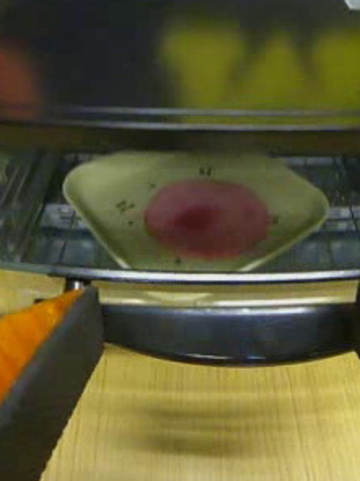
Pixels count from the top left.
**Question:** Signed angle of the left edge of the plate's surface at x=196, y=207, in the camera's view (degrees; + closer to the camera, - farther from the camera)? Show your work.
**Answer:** Normal (right, down, forward): x=-0.02, y=-0.58, z=-0.81
Result: 0

